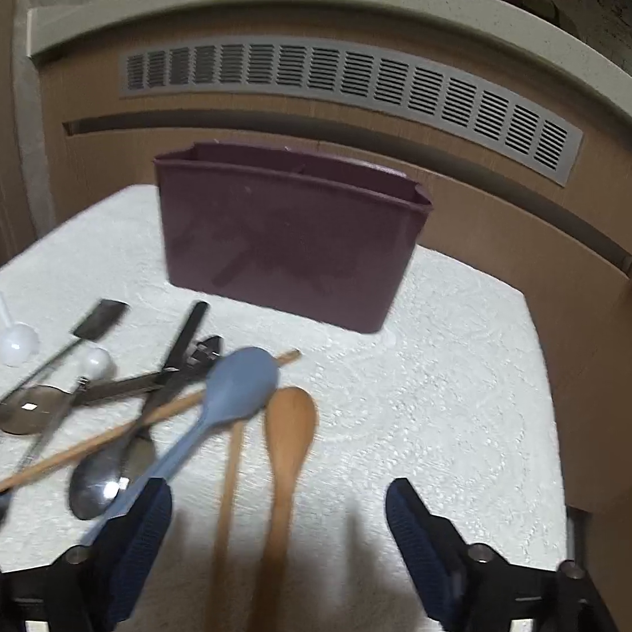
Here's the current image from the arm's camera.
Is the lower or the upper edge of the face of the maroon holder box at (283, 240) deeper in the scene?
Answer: the lower edge
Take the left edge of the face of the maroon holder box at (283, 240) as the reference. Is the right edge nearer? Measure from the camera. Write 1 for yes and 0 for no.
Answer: 1
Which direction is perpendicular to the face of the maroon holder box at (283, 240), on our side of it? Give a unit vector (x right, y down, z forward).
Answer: x=-0.20, y=0.59, z=-0.78
